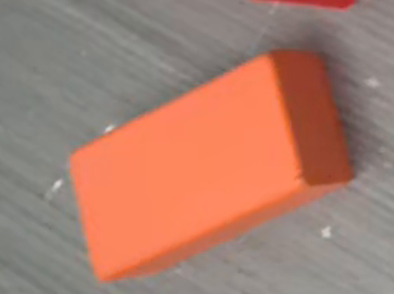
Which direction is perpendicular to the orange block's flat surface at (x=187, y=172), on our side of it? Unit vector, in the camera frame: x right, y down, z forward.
(-0.76, 0.04, -0.65)
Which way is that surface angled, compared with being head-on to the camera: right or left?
Left
